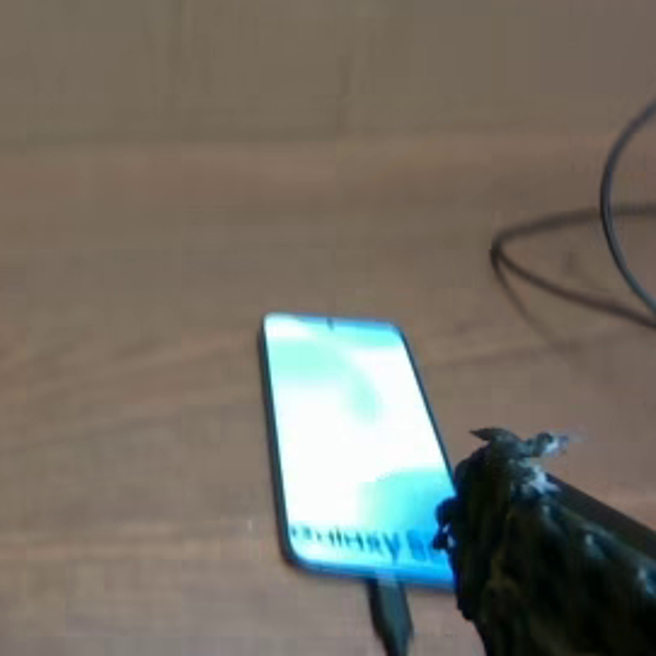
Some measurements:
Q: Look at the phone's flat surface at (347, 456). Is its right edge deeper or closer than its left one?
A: Deeper.
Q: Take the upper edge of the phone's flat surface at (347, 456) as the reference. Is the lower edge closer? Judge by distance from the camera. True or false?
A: True.
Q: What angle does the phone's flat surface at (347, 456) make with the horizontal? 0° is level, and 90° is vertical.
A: 1°.
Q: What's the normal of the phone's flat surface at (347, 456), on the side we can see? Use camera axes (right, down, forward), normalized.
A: x=0.18, y=-0.78, z=-0.59
